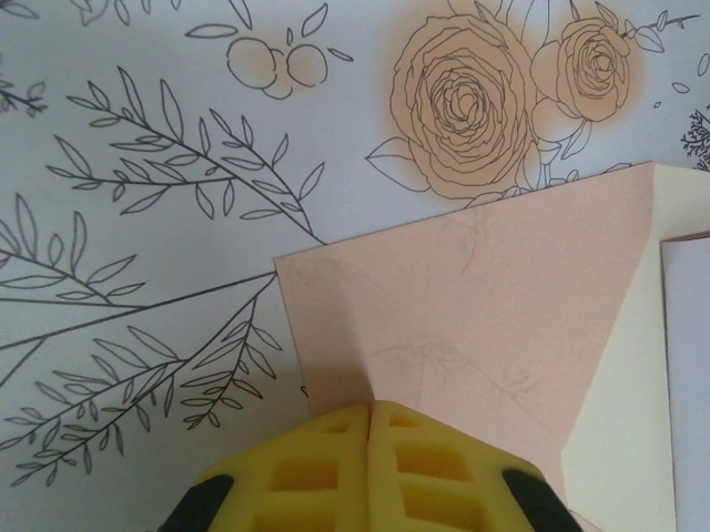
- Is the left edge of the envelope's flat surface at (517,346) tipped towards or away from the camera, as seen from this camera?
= Towards.
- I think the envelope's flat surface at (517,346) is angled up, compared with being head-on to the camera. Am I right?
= No.
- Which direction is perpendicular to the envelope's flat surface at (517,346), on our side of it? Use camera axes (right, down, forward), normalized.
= x=0.37, y=0.08, z=-0.93
